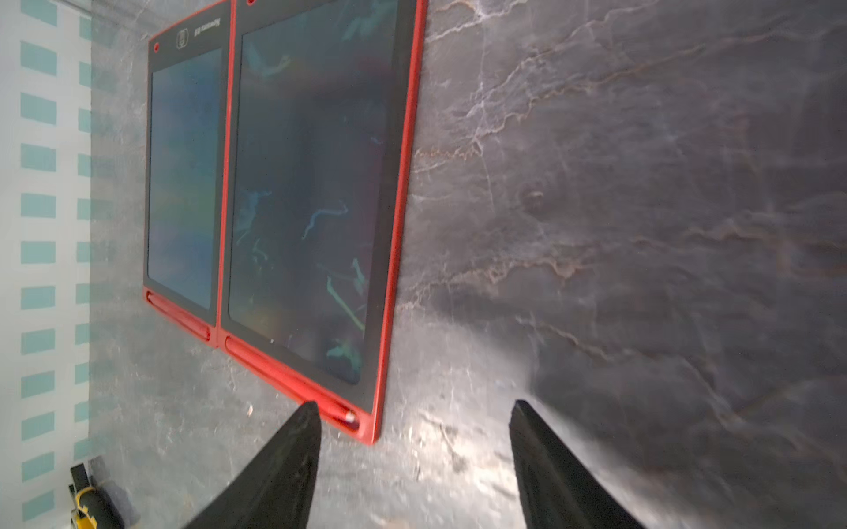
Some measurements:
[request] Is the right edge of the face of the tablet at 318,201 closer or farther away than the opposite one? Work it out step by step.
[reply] Normal (right, down, forward): (-0.50, 0.04, -0.86)
Result: Closer.
